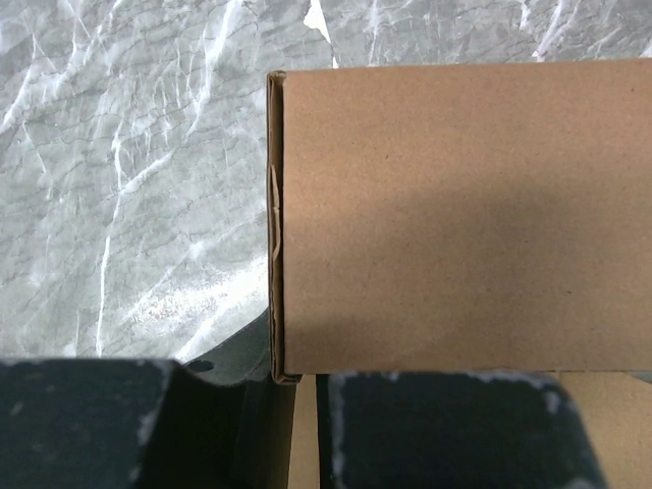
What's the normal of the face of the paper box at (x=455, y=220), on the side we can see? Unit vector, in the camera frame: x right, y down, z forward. x=-0.05, y=-0.14, z=-0.99
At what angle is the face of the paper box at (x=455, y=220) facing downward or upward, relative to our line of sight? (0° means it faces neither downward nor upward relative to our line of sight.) 12° up.
